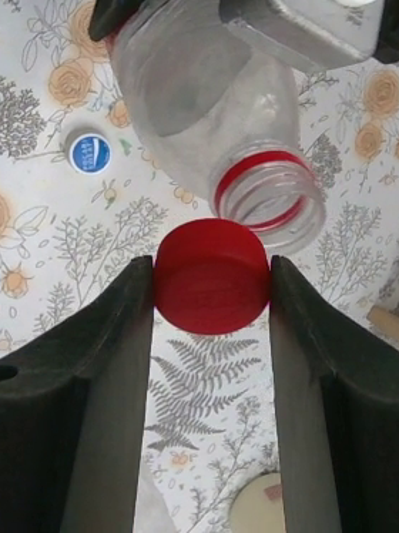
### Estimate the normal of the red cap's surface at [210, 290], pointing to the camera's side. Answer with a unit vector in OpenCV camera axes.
[0.01, 0.62, -0.78]

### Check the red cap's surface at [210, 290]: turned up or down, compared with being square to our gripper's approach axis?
up

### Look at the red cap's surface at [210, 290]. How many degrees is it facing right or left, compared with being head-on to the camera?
right by 2 deg

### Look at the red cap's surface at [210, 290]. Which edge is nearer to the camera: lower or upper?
the upper edge

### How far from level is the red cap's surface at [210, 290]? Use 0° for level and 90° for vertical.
25 deg

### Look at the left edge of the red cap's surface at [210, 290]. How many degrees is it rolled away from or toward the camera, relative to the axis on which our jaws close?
toward the camera by 3 deg

